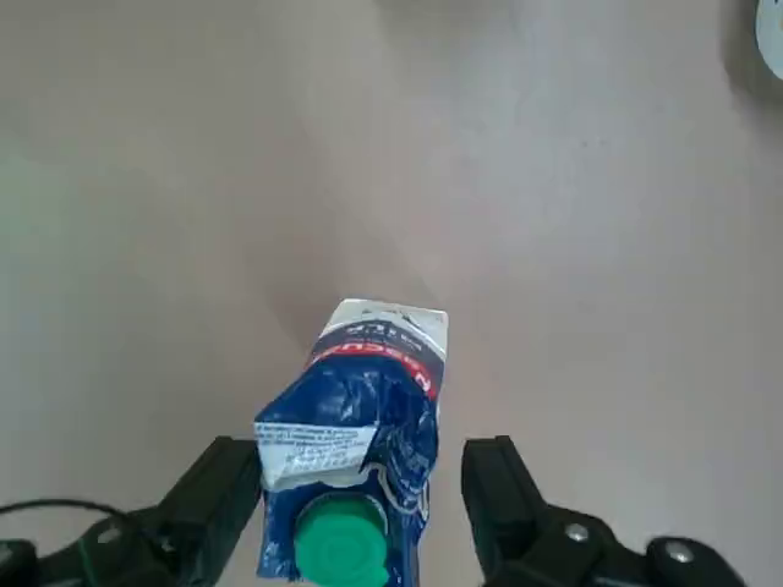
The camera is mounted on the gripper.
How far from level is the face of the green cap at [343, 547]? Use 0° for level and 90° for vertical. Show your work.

Normal (right, down, forward): [0.00, 0.17, -0.99]
Up: [-0.05, 0.14, -0.99]
Result: 3°

